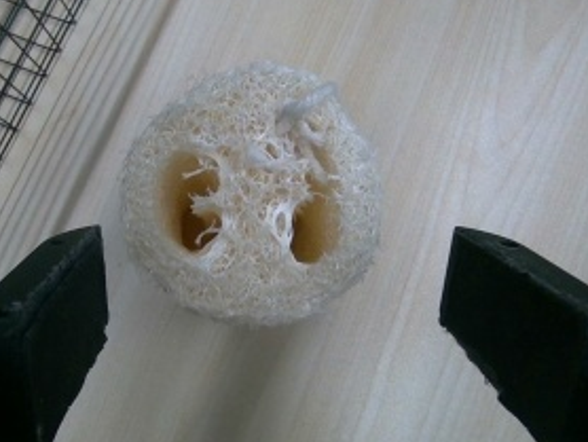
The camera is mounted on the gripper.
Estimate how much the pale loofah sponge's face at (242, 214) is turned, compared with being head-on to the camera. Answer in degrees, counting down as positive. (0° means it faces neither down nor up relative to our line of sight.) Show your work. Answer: Normal (right, down, forward): x=0.02, y=0.05, z=-1.00
Result: 2
